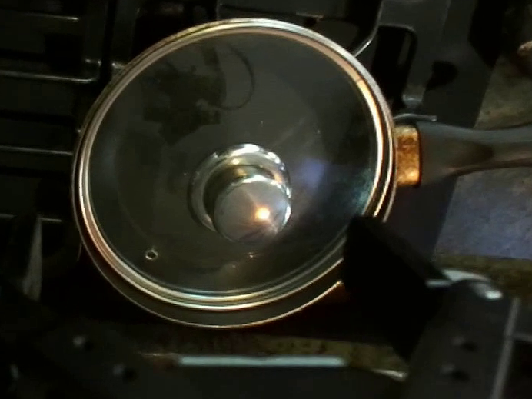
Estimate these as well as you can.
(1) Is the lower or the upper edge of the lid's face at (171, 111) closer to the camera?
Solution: the upper edge
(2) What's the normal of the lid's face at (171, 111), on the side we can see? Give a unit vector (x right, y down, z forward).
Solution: (0.23, 0.43, -0.87)
